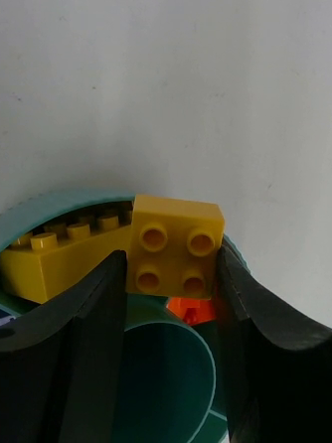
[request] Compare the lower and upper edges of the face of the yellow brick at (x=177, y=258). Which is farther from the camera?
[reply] Lower
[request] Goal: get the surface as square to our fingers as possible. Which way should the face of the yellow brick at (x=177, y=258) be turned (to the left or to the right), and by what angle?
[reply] Turn it left by 3 degrees
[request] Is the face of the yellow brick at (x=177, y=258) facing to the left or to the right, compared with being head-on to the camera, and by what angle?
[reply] Right by 2 degrees
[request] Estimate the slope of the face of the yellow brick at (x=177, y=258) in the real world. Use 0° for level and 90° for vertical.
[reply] 29 degrees
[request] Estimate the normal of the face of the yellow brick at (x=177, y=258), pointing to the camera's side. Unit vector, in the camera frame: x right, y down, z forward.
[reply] x=0.00, y=0.37, z=-0.93
